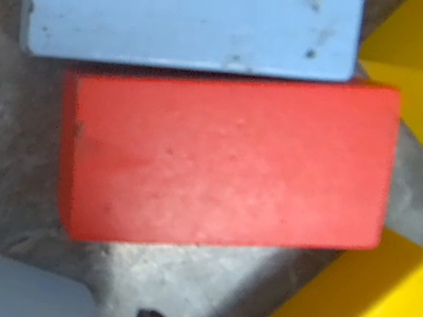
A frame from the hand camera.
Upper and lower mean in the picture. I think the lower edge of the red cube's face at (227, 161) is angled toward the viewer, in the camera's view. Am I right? No
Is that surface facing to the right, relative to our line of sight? Yes
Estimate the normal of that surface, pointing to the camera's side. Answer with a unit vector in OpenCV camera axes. x=0.42, y=0.32, z=-0.85
